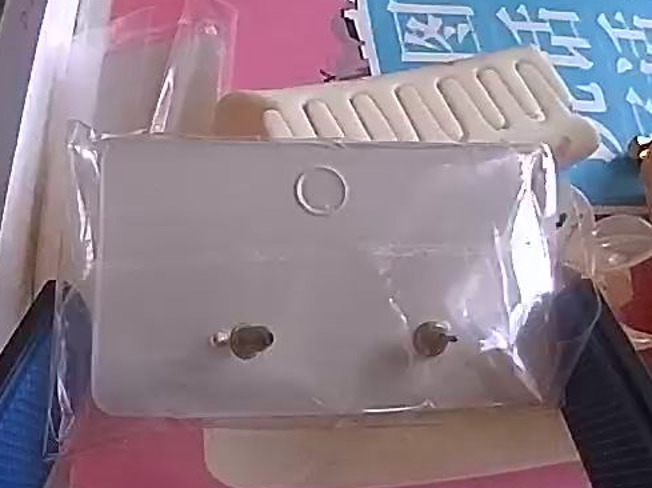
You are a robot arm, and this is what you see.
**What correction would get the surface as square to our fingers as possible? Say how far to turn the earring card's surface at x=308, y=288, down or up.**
turn it down by 42°

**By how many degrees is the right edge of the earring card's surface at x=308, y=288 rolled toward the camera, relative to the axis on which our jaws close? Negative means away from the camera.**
-9

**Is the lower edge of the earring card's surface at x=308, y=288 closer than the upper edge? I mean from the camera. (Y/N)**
Y

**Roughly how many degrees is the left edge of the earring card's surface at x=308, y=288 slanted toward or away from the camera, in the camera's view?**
toward by 9°

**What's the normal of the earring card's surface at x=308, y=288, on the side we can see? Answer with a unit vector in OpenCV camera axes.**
[0.18, -0.28, -0.94]

